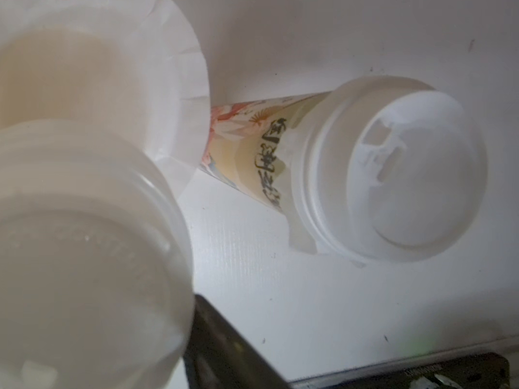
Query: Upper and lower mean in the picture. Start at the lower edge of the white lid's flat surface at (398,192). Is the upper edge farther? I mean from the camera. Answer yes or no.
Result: no
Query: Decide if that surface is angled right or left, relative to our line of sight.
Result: right
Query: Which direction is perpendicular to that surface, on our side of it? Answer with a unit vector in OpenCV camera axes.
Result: (0.55, 0.33, -0.77)
